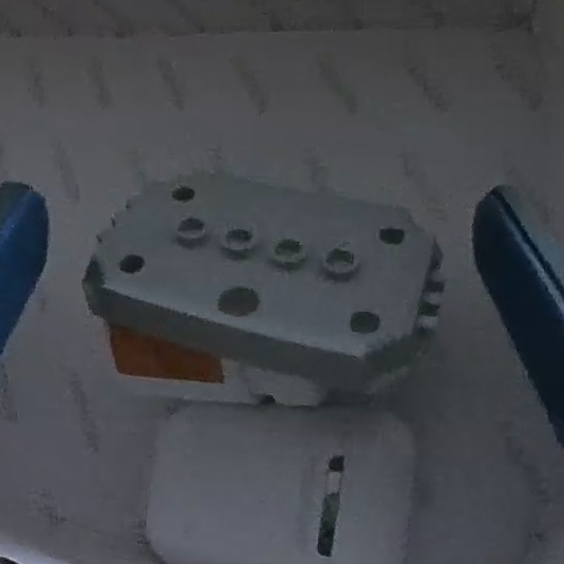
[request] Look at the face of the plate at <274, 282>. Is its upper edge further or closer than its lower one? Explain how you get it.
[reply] Normal (right, down, forward): [-0.04, -0.62, -0.78]
Result: further
